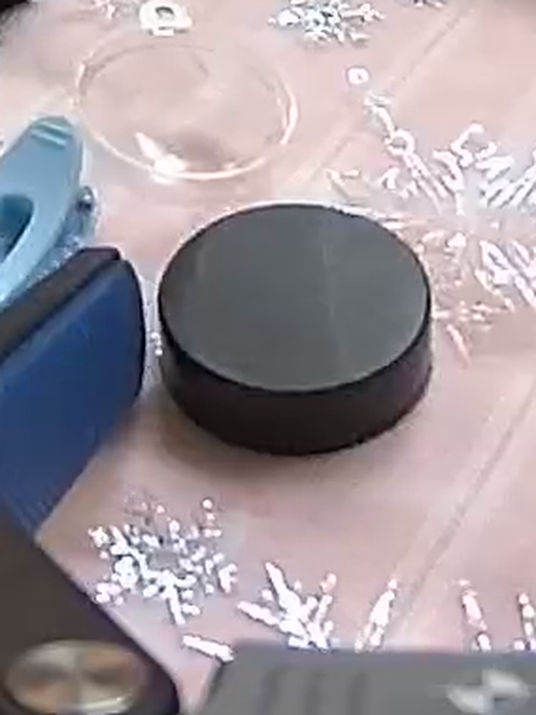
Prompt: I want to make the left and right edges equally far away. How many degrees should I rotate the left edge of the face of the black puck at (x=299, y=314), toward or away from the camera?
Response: 0°

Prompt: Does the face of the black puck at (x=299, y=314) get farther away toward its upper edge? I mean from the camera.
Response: Yes

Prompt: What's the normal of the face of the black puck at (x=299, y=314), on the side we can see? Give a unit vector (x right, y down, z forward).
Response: x=-0.02, y=-0.69, z=-0.73

